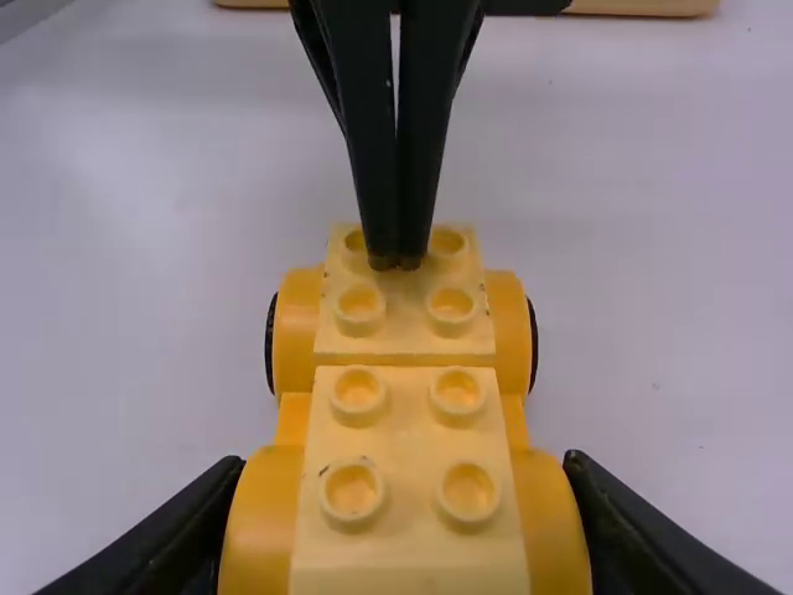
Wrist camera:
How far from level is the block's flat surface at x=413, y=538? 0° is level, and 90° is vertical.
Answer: 4 degrees
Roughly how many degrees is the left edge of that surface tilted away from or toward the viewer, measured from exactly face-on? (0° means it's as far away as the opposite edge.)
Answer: toward by 4 degrees
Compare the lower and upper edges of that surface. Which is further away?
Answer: upper
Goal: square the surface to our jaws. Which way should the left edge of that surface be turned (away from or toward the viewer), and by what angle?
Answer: turn it away from the viewer by 3 degrees
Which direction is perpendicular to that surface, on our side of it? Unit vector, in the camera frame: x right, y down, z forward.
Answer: (0.03, -0.65, -0.76)
